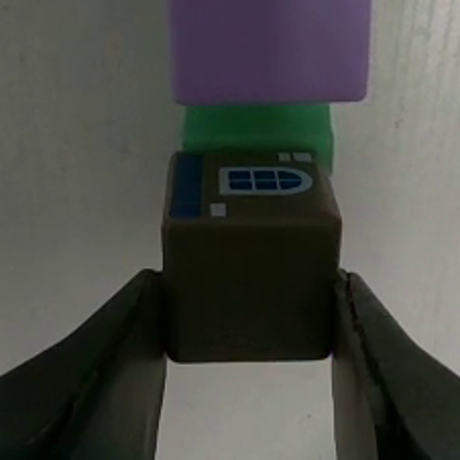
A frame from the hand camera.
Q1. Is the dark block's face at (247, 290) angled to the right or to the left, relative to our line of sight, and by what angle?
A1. 2° right.

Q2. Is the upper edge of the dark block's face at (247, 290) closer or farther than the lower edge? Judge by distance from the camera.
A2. Closer.

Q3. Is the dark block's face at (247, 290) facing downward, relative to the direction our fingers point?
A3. No.

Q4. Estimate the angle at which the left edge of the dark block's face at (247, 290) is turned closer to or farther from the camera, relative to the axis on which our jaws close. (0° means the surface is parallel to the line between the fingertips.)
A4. 4° closer.

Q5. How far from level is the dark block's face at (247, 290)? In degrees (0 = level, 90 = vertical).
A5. 4°.

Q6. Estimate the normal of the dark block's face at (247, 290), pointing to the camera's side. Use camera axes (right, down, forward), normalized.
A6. (0.01, 0.44, -0.90)

